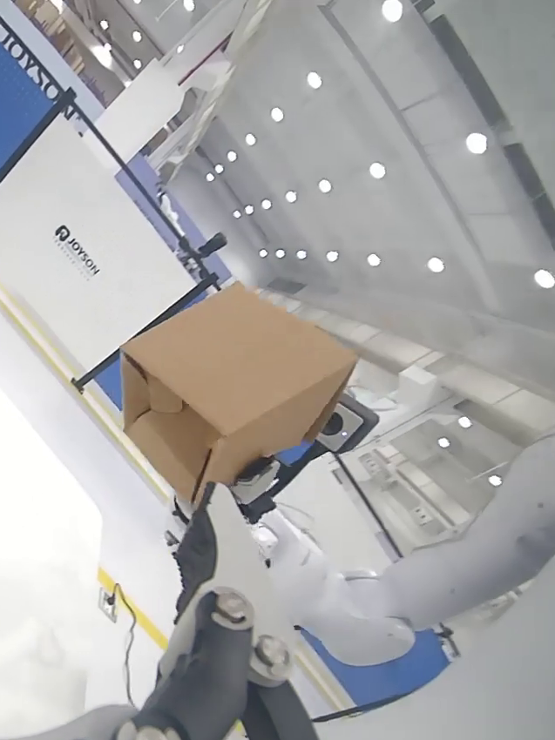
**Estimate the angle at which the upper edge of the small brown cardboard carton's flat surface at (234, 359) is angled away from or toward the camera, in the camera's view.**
away from the camera by 43 degrees

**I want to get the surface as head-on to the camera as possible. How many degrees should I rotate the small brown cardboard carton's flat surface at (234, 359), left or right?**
turn it left by 14 degrees

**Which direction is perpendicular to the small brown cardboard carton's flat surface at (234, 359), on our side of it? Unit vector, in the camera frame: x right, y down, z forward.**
[0.24, -0.66, -0.71]

